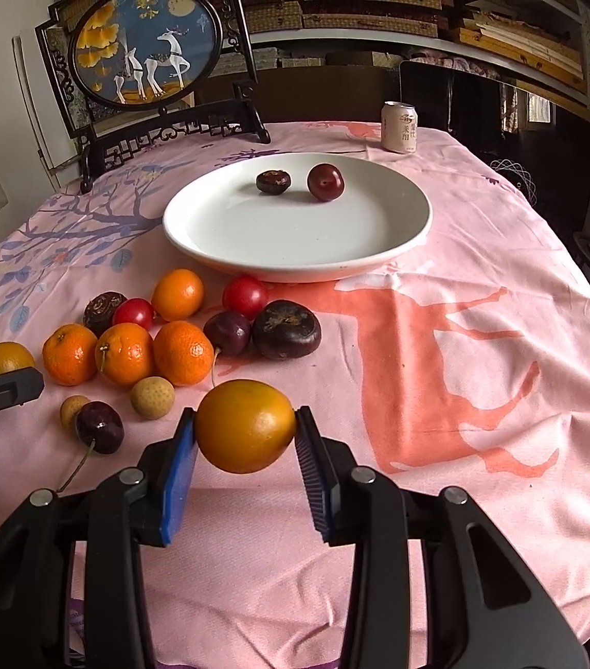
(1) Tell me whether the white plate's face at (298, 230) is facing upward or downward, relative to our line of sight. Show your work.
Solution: Normal (right, down, forward): (-0.04, -0.64, -0.77)
Result: upward
